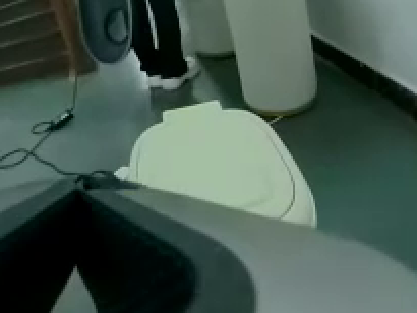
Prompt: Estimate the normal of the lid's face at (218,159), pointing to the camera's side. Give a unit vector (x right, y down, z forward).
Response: x=-0.12, y=-0.78, z=-0.61

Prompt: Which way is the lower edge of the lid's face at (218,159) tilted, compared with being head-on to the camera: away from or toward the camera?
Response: toward

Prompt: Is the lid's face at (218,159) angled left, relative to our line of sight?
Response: yes

